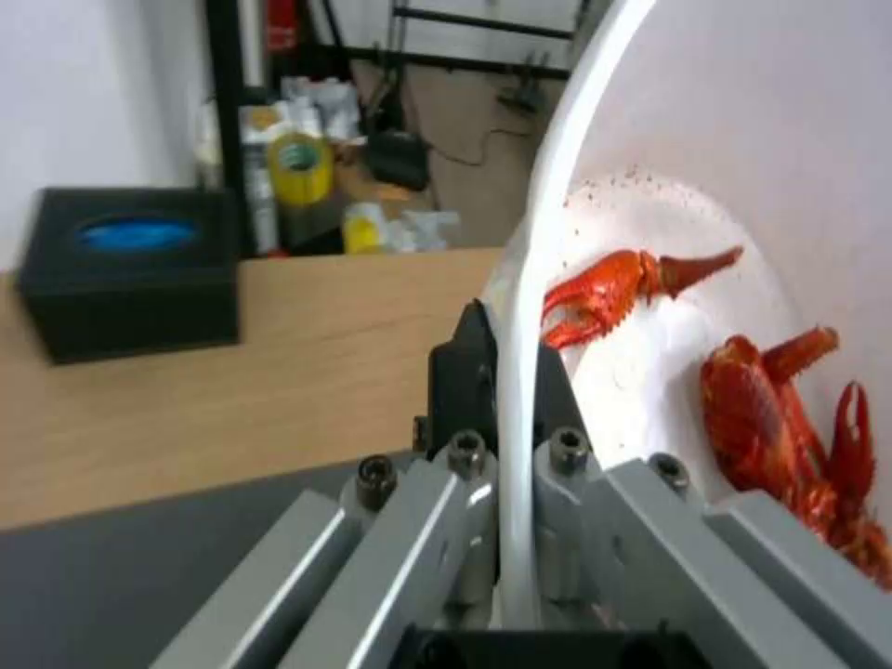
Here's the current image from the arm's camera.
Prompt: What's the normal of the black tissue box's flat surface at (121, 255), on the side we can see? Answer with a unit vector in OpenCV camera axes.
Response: [0.23, -0.65, -0.72]

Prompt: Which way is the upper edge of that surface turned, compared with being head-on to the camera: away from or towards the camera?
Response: away

